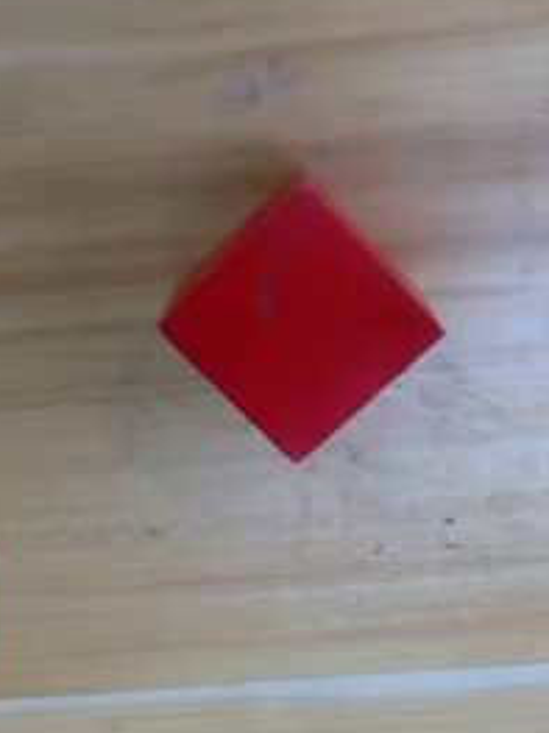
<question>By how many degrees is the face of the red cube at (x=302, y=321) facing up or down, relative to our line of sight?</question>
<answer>12° down</answer>
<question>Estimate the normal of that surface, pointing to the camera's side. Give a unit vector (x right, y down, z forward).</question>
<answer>(-0.02, 0.24, -0.97)</answer>
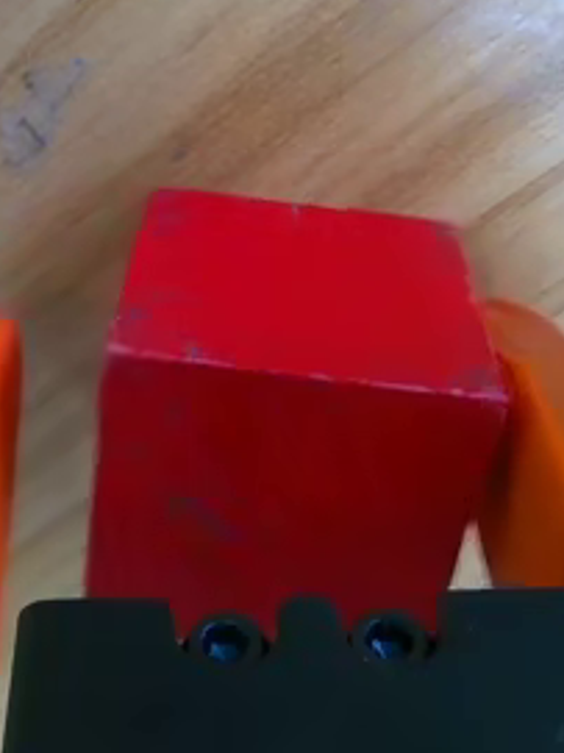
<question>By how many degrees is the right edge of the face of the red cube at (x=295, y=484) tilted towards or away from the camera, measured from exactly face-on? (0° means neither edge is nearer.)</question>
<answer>3° away</answer>
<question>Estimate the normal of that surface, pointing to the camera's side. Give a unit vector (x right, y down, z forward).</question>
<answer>(0.03, 0.56, -0.83)</answer>
